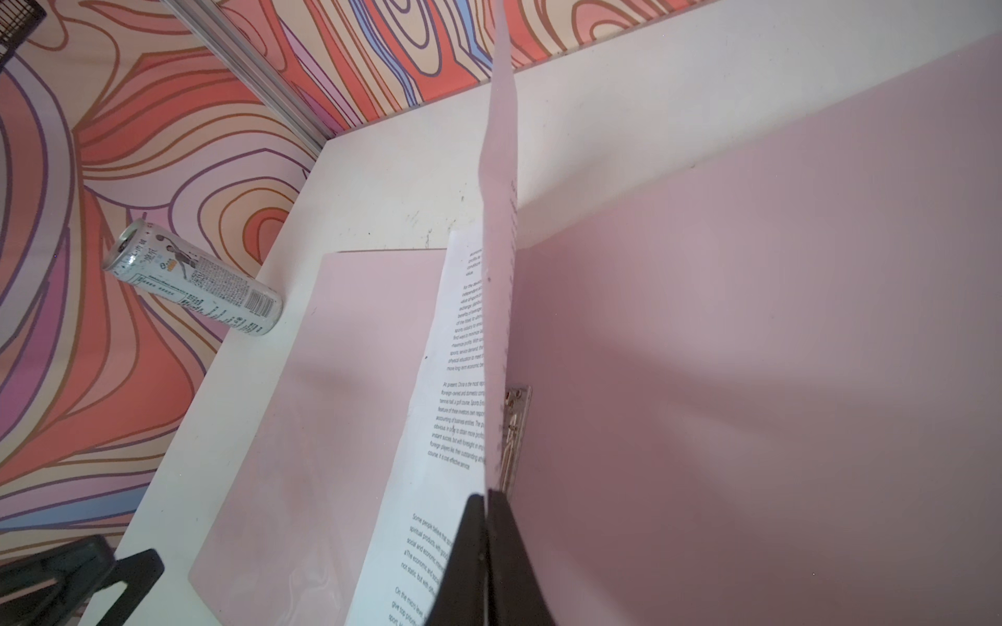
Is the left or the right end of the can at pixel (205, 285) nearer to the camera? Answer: the left end
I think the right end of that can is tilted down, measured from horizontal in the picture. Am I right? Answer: yes
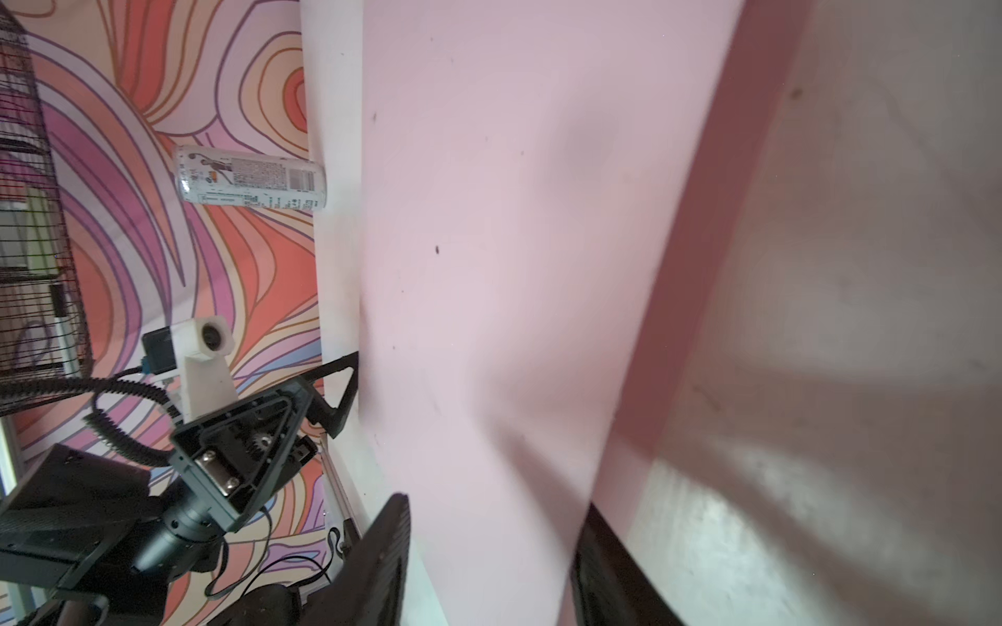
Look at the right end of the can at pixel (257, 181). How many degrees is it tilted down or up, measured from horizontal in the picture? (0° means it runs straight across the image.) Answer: 7° down
